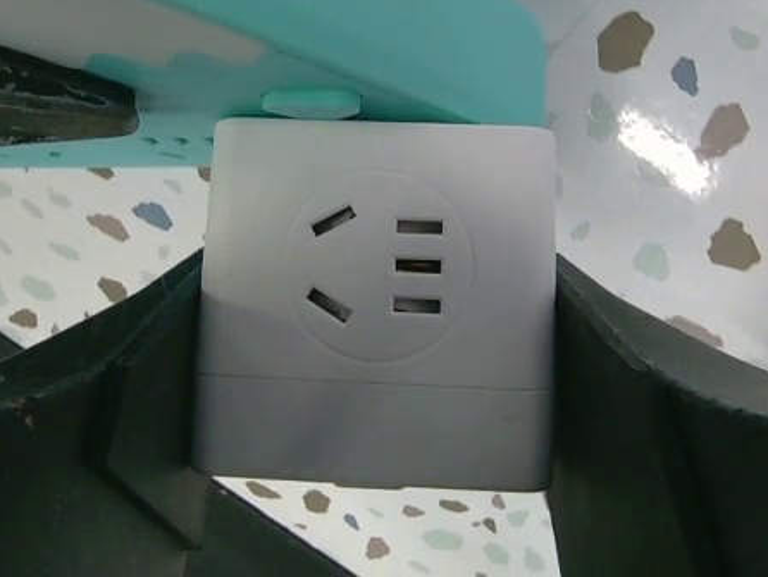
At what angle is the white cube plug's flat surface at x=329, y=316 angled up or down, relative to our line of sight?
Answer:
1° up
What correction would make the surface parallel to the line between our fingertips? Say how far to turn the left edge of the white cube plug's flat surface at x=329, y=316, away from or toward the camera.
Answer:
0°
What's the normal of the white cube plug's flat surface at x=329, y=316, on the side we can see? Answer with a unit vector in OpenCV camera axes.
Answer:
[-0.01, -0.06, -1.00]
